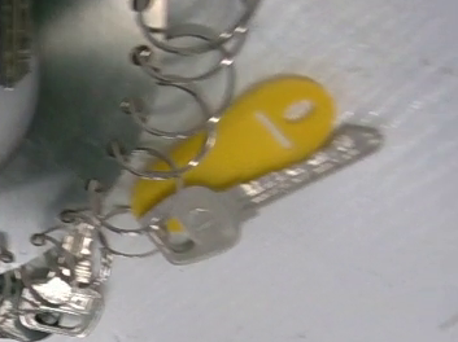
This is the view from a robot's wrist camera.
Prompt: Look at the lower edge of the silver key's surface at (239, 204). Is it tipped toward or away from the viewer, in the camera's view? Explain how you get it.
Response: Normal (right, down, forward): x=0.21, y=0.52, z=-0.82
Result: Away.

